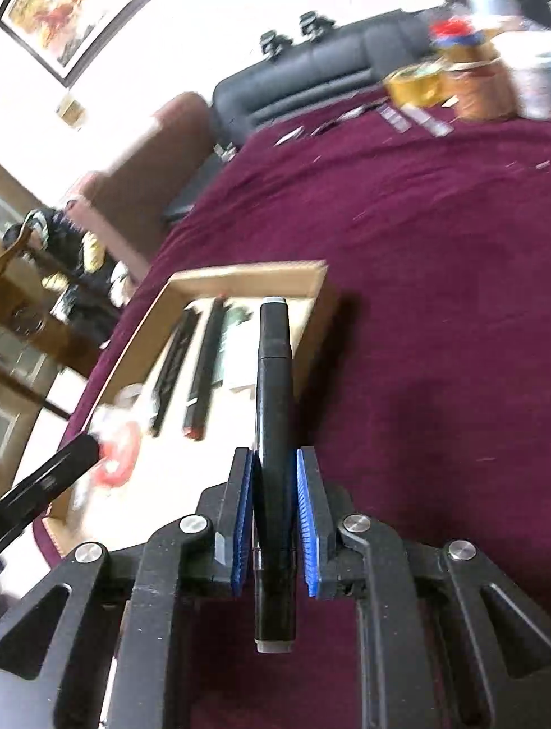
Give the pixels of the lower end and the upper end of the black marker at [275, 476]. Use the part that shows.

[276, 653] and [274, 296]

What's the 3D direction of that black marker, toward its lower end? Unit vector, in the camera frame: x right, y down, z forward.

[0.01, 0.85, -0.52]

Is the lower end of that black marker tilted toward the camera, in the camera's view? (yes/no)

yes

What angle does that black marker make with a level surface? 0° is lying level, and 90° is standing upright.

2°

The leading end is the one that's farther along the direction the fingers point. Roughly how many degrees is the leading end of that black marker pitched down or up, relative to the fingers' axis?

45° up

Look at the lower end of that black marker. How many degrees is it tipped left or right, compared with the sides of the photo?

0°

